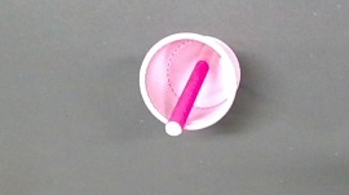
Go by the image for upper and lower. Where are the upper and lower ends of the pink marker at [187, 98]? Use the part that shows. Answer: [205, 61] and [170, 135]
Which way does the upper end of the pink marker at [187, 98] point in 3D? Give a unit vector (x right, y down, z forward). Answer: x=0.32, y=-0.65, z=0.68
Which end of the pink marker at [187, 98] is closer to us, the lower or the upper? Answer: Lower
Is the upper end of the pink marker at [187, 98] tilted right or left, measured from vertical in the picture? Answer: Right
